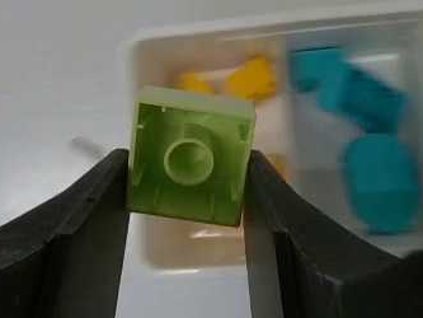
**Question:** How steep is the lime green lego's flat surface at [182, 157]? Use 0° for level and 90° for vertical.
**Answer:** 15°

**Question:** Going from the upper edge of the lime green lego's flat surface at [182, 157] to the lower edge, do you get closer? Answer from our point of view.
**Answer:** No

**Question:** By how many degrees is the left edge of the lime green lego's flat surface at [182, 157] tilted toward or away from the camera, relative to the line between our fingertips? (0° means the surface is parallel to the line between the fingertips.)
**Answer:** 2° away

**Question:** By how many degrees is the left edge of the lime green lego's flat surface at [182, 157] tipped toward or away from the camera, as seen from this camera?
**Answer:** 5° away

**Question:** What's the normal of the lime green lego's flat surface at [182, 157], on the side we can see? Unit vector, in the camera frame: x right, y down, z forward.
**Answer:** x=-0.03, y=0.22, z=-0.97

